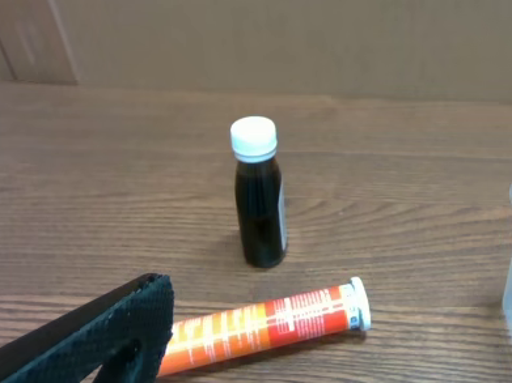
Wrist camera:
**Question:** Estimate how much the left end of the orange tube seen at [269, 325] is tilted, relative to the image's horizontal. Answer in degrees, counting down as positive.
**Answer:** 14

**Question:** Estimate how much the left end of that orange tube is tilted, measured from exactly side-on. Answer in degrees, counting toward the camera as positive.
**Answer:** -3

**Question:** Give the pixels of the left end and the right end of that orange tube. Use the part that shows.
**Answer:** [157, 353] and [367, 300]

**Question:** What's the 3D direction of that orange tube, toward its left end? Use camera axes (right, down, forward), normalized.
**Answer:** (-0.99, 0.17, 0.03)

